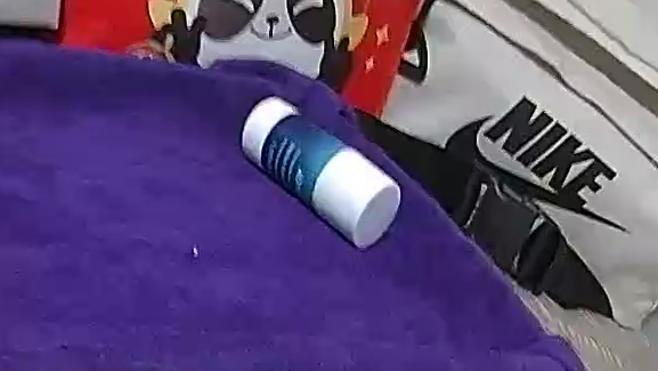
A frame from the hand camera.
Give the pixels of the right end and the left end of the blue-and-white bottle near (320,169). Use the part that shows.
(389,228) and (247,114)
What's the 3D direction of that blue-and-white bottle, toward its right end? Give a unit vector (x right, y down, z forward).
[0.72, 0.55, -0.42]
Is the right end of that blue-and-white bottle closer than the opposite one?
yes
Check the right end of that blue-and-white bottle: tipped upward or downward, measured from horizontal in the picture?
down
